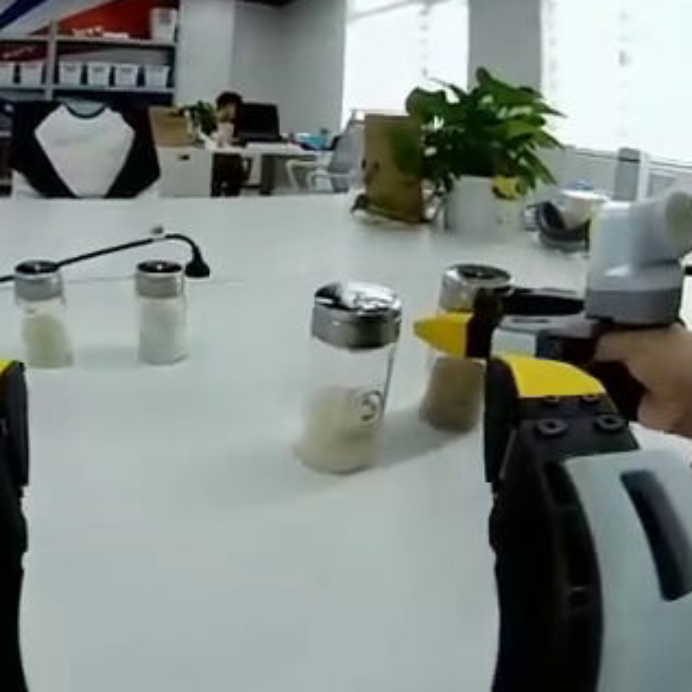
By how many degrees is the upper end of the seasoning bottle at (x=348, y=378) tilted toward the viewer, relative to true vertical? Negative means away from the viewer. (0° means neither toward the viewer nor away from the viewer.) -2
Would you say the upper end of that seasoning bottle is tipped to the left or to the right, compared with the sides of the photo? right
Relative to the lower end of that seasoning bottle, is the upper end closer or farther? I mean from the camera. closer
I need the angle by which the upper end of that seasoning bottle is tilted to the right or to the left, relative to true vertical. 0 deg
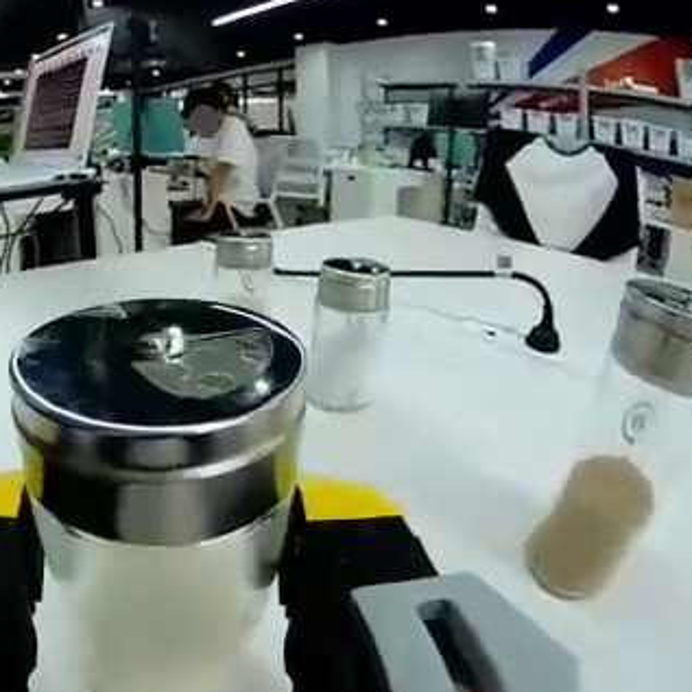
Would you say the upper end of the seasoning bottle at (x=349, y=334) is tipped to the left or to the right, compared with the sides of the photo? right
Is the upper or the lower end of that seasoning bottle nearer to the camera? upper
